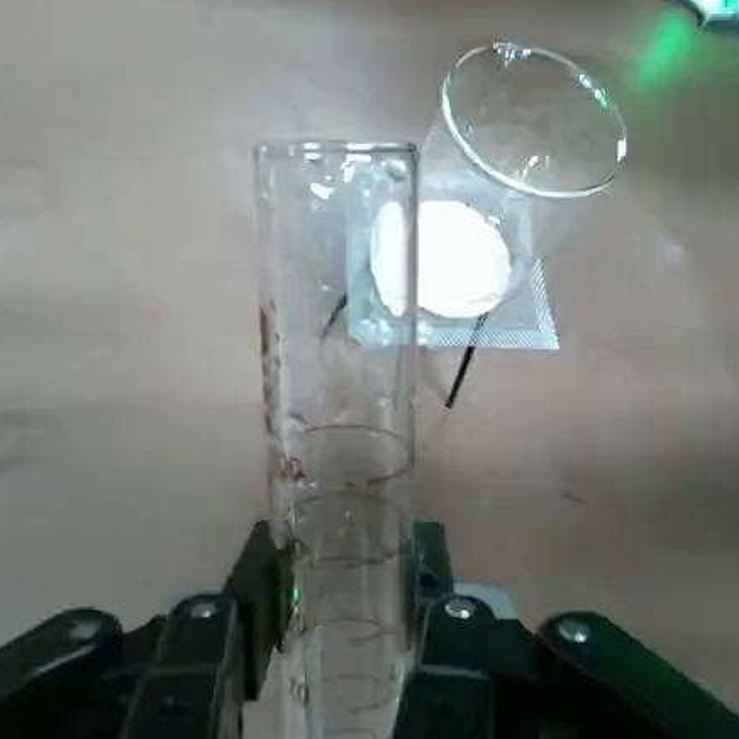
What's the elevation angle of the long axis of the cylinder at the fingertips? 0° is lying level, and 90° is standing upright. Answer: 37°
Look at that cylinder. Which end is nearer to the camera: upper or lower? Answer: Upper
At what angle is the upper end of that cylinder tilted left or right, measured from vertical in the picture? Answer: 1° left
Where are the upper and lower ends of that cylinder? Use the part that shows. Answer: (x=339, y=143) and (x=347, y=736)
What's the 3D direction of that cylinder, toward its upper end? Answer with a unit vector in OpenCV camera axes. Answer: x=0.00, y=-0.97, z=-0.26
